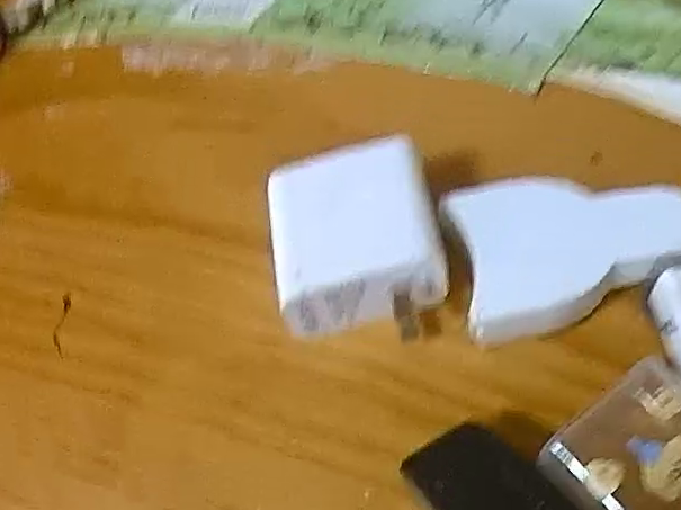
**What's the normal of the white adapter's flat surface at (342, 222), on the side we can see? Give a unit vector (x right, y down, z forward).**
[-0.22, -0.53, -0.82]

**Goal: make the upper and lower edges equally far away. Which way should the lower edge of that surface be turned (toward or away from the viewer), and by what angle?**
turn it away from the viewer by 36 degrees

